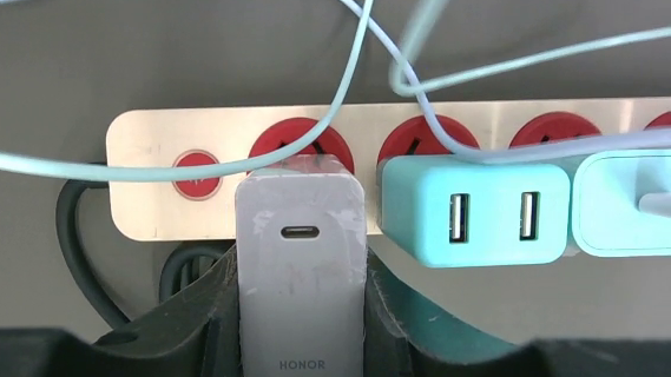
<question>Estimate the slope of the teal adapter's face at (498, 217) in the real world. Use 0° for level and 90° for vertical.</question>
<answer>6°.</answer>
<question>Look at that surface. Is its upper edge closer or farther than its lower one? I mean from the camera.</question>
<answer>Closer.</answer>
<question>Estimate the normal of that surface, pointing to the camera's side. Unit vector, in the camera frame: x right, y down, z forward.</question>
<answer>x=0.06, y=0.14, z=-0.99</answer>
